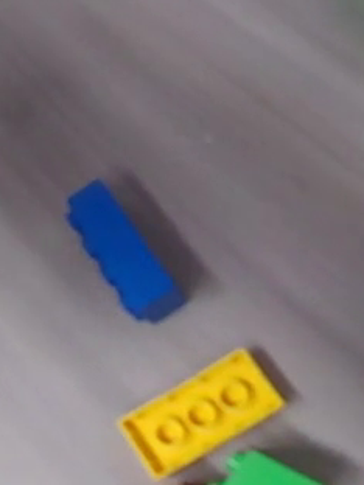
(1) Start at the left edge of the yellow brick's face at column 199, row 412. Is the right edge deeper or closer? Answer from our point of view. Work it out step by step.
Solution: Normal (right, down, forward): (-0.21, -0.34, -0.92)
Result: closer
